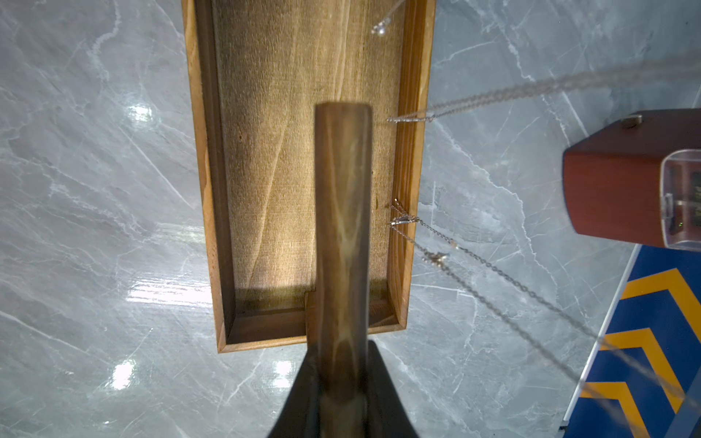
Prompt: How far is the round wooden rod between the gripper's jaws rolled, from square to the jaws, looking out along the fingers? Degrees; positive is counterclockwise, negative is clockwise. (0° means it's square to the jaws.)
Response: 1

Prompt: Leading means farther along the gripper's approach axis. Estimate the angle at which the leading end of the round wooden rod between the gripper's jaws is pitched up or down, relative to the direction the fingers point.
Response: 73° up

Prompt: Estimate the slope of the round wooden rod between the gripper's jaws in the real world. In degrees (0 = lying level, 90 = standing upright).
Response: 4°

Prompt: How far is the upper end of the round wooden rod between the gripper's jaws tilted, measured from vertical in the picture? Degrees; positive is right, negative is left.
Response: -1

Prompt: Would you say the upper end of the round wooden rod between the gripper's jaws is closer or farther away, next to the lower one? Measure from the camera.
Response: closer

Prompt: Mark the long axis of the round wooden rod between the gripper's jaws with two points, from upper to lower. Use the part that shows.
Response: (342, 102) and (345, 437)

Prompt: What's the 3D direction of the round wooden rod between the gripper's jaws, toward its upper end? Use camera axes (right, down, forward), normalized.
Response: x=0.00, y=-0.98, z=-0.19

